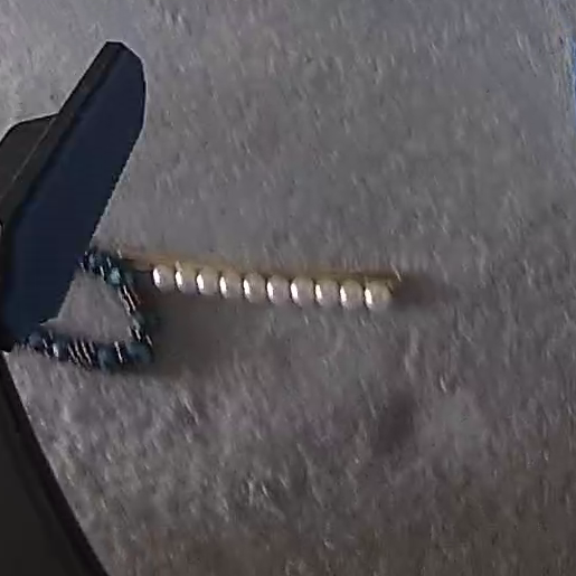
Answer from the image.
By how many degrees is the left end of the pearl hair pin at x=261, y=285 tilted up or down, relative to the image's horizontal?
6° up

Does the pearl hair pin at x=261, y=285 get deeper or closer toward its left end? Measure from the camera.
deeper

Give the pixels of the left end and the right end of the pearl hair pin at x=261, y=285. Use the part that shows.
x=124, y=267 and x=400, y=293

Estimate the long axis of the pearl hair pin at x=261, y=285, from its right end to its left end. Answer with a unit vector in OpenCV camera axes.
[-0.96, -0.07, 0.25]

